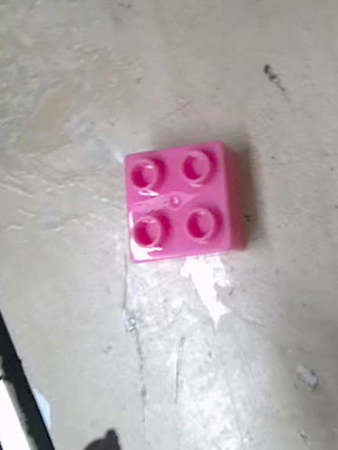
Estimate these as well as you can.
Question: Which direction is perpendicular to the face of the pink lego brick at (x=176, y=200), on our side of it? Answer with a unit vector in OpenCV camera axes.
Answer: x=-0.28, y=-0.06, z=-0.96

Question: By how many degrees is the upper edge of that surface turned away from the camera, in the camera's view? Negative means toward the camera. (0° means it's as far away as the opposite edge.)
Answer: 6

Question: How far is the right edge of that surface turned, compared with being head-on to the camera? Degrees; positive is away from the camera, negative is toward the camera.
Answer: -16

